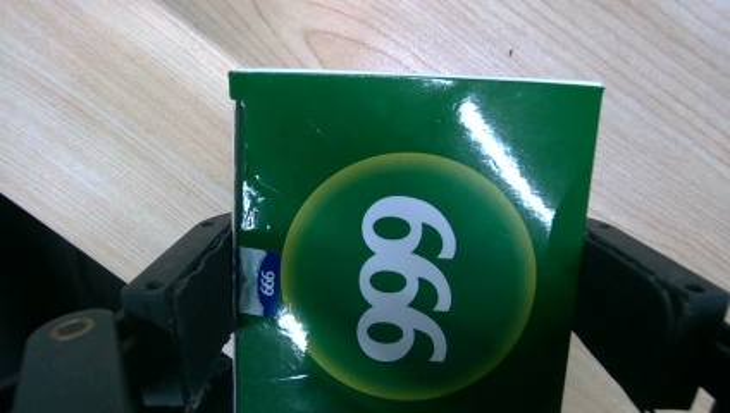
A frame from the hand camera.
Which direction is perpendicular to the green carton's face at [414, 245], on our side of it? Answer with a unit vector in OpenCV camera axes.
[-0.04, 0.13, -0.99]
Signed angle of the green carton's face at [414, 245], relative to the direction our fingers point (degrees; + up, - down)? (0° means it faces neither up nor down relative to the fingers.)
10
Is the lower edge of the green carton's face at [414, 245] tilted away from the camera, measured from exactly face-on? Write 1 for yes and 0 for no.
1
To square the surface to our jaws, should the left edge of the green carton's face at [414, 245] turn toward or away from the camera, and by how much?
Turn it 3 degrees toward the camera.
